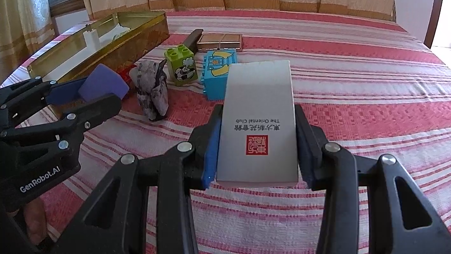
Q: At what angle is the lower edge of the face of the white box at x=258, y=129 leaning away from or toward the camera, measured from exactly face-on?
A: 21° toward
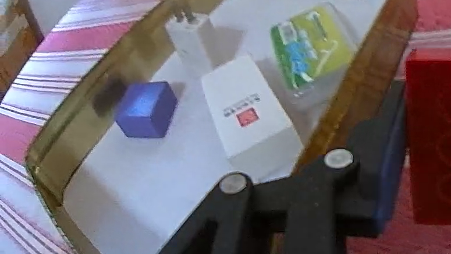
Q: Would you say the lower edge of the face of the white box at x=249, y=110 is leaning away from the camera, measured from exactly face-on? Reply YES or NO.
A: NO
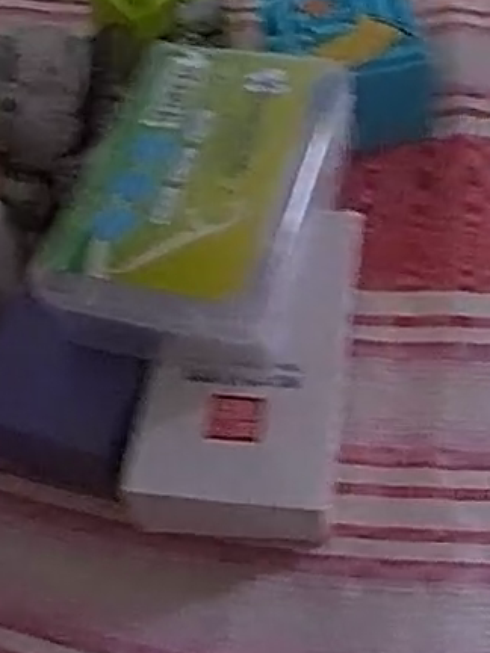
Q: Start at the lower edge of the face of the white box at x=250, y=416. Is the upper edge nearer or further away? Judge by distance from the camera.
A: further away
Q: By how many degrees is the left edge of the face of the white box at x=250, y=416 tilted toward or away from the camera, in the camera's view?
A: 7° away
